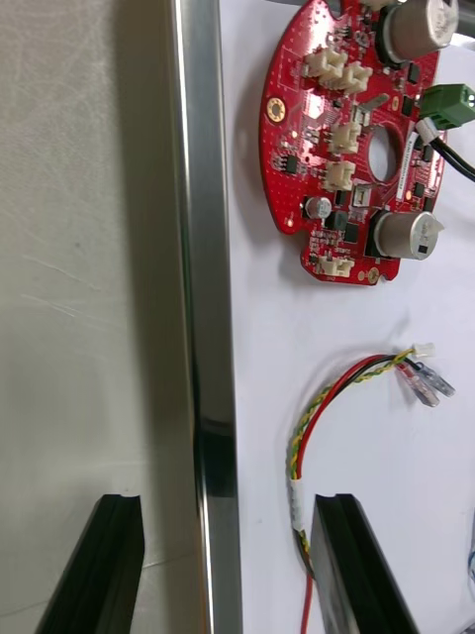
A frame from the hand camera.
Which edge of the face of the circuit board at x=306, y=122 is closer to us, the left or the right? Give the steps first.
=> Normal (right, down, forward): x=0.48, y=0.20, z=-0.85
Result: Left.
